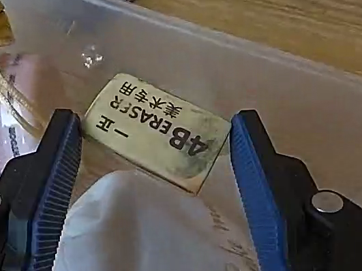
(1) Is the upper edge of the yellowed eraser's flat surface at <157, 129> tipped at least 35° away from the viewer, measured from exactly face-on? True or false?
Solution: False.
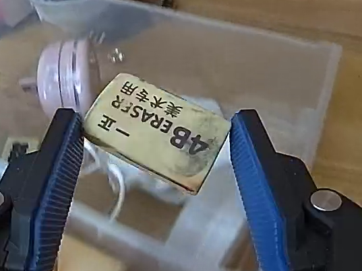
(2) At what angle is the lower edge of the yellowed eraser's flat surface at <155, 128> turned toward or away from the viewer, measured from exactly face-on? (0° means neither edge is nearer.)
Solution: 24° toward.
